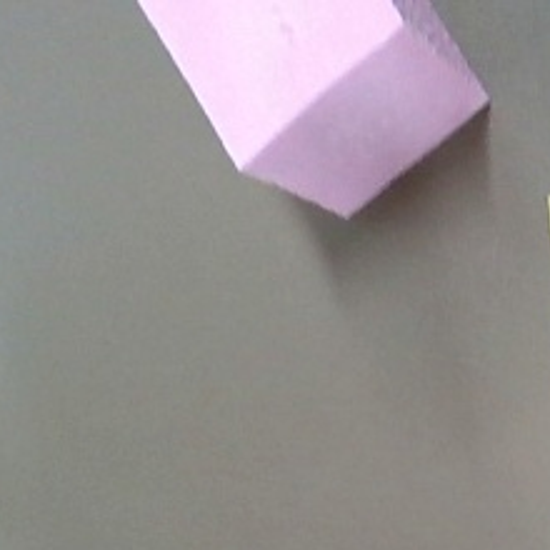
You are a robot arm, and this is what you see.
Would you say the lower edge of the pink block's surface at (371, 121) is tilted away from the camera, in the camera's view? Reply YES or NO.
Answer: YES
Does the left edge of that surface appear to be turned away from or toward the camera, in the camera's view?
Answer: toward the camera
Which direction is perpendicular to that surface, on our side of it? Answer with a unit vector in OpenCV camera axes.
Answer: [0.45, 0.79, -0.42]
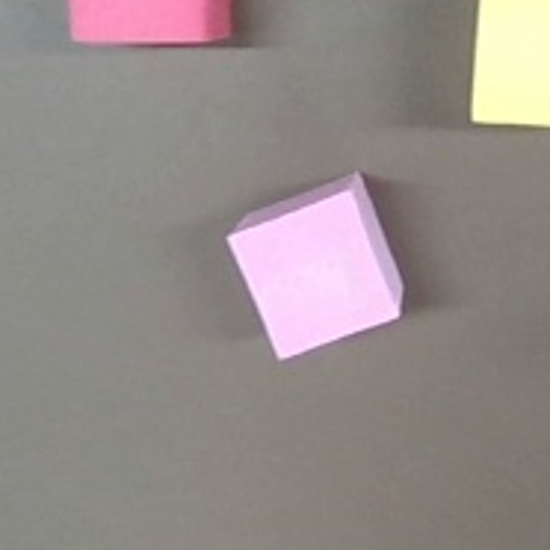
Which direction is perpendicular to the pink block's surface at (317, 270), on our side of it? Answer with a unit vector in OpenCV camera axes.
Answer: [-0.14, 0.22, -0.96]
